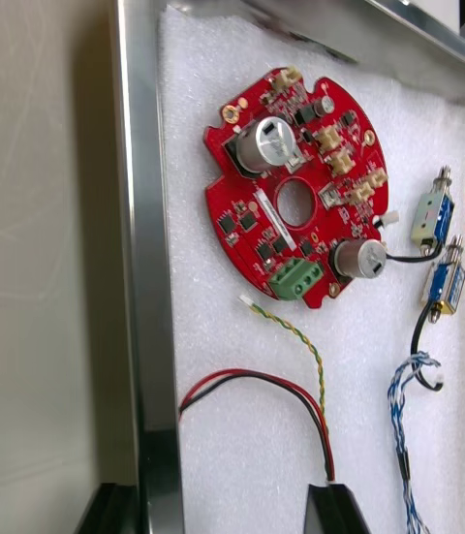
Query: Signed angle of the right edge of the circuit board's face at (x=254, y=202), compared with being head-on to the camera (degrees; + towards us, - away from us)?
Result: -33
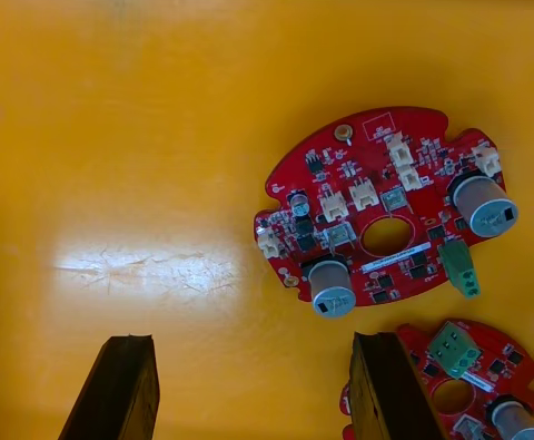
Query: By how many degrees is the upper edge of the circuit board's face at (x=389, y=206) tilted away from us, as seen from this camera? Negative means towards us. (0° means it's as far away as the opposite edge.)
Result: -36
